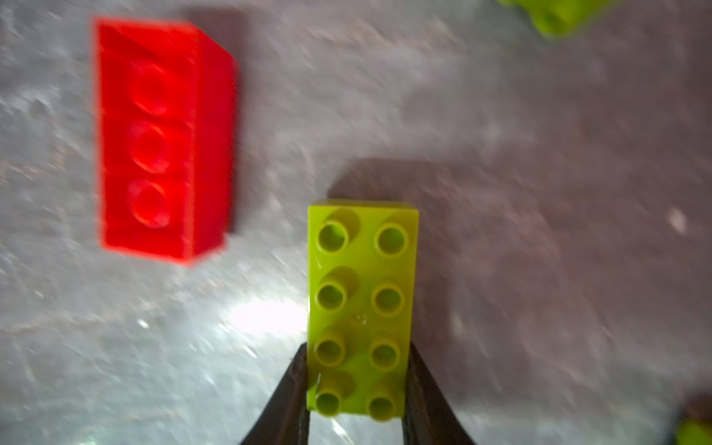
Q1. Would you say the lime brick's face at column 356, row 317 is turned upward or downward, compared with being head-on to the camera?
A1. Down.

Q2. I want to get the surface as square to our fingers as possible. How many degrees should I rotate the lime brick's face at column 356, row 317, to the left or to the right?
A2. Turn it right by 4°.

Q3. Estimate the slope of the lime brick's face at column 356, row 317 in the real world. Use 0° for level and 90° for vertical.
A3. 4°.

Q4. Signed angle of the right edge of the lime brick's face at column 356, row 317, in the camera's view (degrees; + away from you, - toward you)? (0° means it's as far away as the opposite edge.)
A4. -3

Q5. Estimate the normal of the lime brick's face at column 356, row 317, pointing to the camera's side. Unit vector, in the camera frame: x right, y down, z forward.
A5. [-0.04, 0.12, -0.99]

